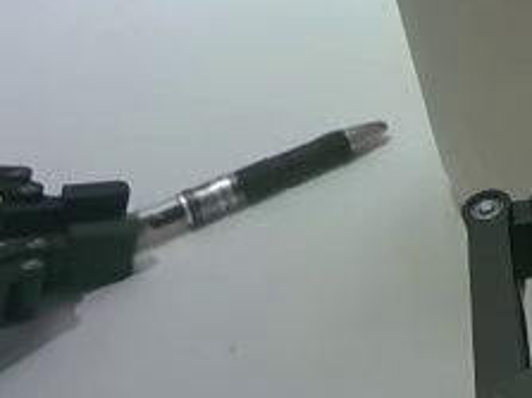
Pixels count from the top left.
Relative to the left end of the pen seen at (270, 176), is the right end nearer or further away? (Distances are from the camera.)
Further away.
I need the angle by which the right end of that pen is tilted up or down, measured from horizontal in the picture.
Up by 23°.
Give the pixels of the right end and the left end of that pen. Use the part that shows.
(386, 127) and (137, 231)
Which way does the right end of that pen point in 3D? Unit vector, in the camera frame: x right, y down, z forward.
[0.89, -0.37, 0.27]
